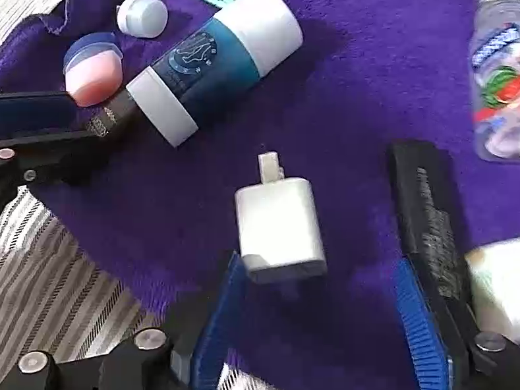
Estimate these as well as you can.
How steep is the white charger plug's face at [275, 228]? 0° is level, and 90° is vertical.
2°
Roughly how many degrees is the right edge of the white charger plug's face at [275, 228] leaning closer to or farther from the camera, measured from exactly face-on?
closer to the camera by 15°
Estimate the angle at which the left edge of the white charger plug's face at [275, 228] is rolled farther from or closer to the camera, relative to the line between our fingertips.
farther from the camera by 9°
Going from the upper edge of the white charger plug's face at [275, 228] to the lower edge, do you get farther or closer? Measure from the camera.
closer
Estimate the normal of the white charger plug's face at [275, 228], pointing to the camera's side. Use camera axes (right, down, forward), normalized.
x=-0.28, y=-0.38, z=-0.88
